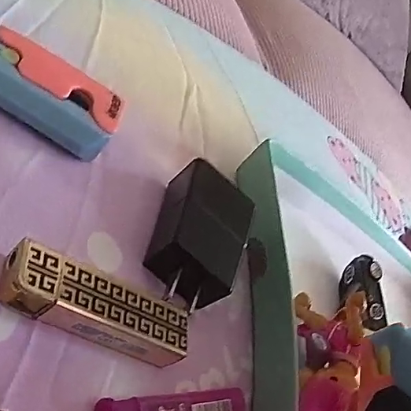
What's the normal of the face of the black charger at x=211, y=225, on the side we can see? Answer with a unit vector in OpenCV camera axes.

(0.60, -0.42, -0.68)

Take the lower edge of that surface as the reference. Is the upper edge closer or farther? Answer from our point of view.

farther

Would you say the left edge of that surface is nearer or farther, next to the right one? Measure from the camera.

nearer

